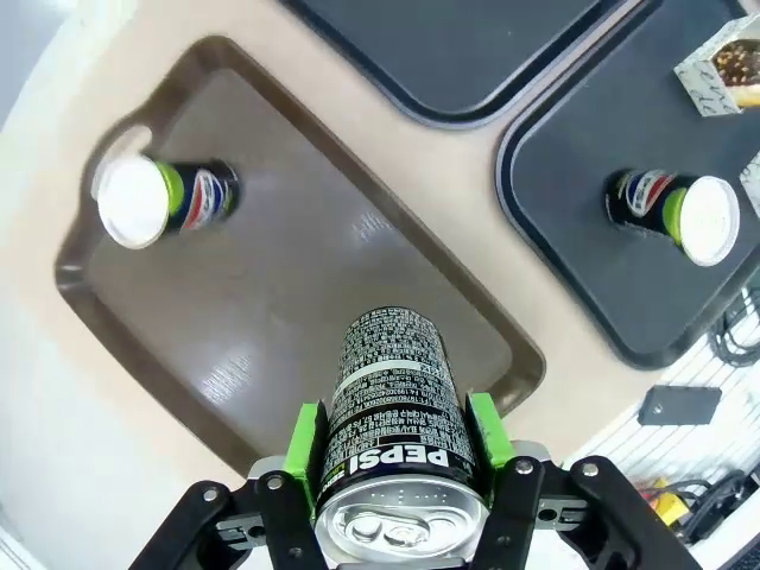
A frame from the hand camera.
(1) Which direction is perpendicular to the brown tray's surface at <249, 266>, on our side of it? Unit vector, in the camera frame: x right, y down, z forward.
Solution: x=-0.06, y=0.28, z=-0.96
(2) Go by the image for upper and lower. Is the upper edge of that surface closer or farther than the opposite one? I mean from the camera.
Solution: Closer.
